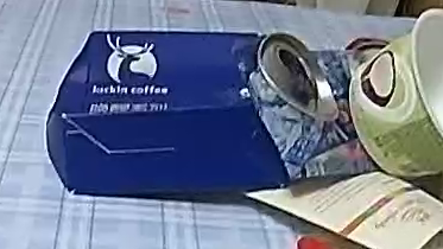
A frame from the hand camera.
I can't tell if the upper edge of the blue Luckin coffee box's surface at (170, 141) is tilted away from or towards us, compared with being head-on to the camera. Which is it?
Towards.
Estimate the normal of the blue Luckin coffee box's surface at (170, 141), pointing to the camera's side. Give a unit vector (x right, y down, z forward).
(0.03, 0.26, -0.97)
